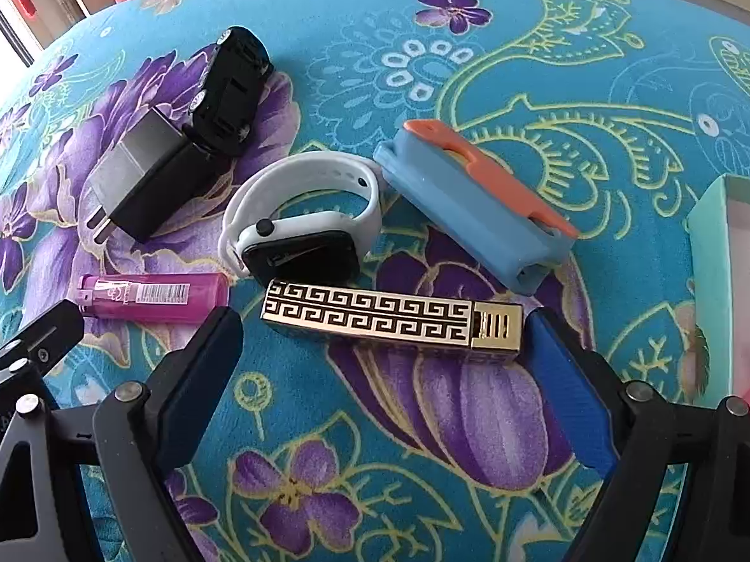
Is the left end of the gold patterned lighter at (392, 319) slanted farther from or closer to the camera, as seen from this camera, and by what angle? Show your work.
Ends: left (264, 298); right (521, 332)
Axis, right to left (right, down, forward): x=-0.98, y=-0.13, z=0.17
Result: 7° farther

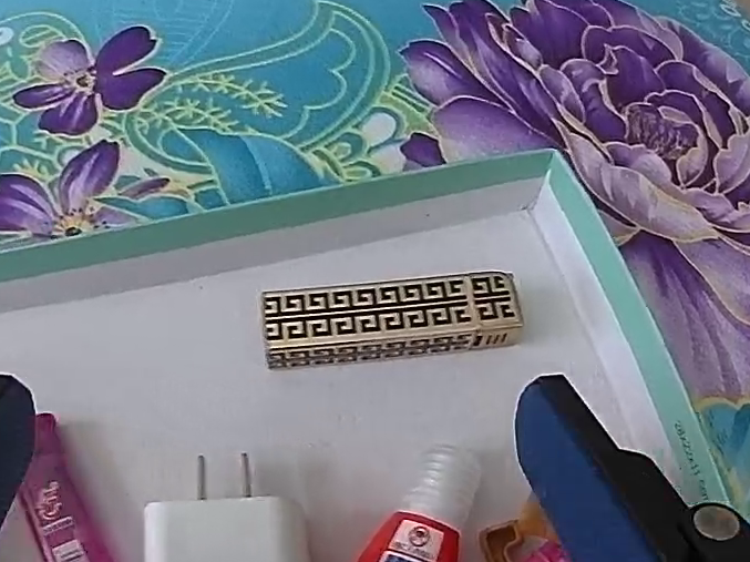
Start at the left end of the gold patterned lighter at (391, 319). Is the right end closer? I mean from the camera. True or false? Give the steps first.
Ends: right (519, 300); left (263, 335)
Axis, left to right (right, down, forward): x=0.98, y=-0.12, z=0.13
Result: False

